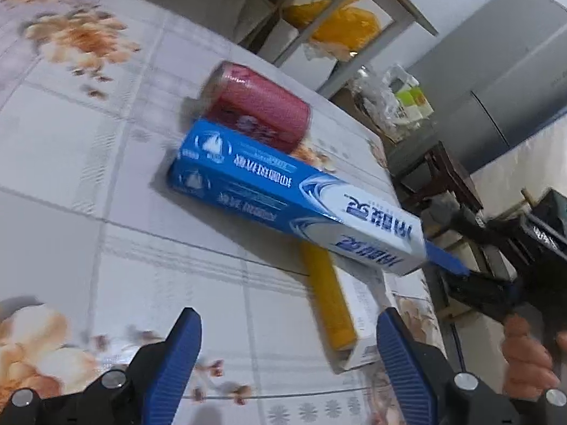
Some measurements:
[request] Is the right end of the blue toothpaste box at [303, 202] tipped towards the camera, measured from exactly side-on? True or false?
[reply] False.
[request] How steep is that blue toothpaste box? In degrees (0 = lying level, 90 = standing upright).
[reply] 10 deg.
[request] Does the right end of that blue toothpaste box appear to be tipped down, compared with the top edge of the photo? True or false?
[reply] True.
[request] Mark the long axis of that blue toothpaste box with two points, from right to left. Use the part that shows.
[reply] [427, 259] and [178, 148]
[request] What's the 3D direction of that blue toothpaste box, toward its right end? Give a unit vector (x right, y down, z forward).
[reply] x=0.88, y=0.38, z=0.28
